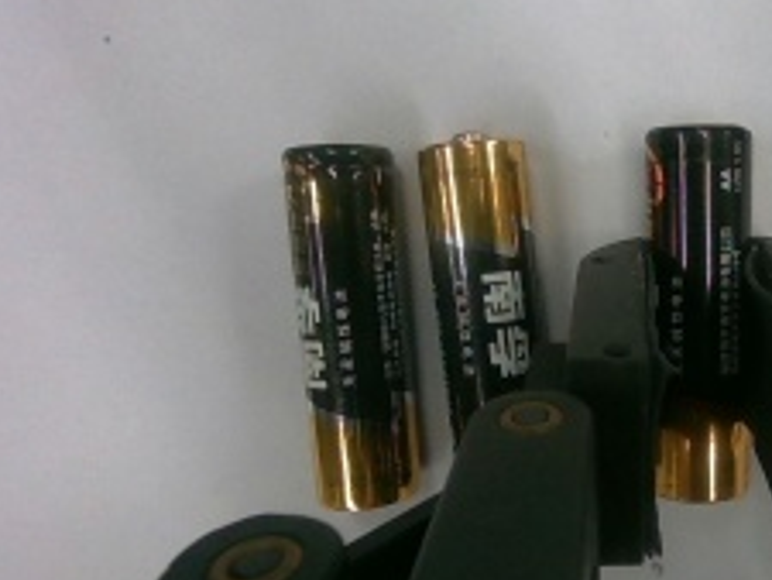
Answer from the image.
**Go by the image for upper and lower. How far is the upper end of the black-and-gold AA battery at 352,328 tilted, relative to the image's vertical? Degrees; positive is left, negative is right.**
6

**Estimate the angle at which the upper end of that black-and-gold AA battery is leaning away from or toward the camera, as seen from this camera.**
8 degrees toward

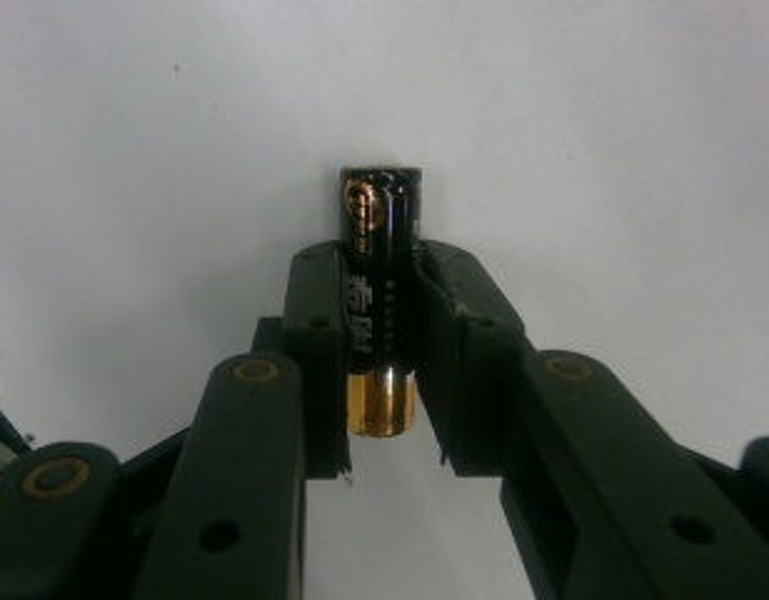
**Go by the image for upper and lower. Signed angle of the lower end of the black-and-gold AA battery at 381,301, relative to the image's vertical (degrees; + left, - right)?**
-1

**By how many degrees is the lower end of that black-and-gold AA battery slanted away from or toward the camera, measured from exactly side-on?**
17 degrees away

